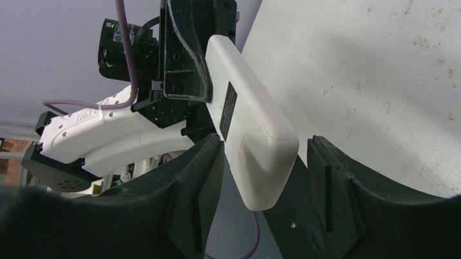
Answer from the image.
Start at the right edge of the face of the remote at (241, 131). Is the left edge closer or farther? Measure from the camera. farther
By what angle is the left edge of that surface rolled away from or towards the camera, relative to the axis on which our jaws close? away from the camera by 62 degrees
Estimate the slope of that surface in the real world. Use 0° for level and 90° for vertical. 11 degrees
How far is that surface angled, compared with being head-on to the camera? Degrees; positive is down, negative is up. 3
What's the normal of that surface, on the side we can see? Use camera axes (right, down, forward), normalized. [-0.94, 0.02, -0.35]
